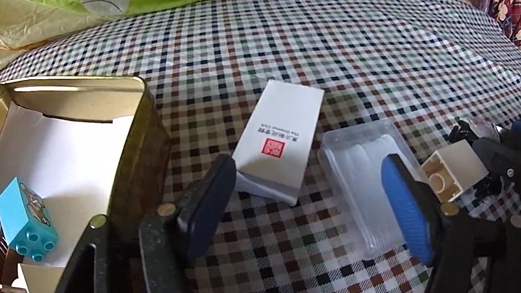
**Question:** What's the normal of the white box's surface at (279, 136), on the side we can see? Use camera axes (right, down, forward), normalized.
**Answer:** x=-0.02, y=-0.56, z=-0.83

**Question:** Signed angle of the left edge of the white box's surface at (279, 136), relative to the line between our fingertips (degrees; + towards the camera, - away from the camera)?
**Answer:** 6

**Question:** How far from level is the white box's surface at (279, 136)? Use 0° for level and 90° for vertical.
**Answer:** 1 deg.

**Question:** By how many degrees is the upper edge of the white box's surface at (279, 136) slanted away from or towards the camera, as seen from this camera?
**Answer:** Away by 36 deg.

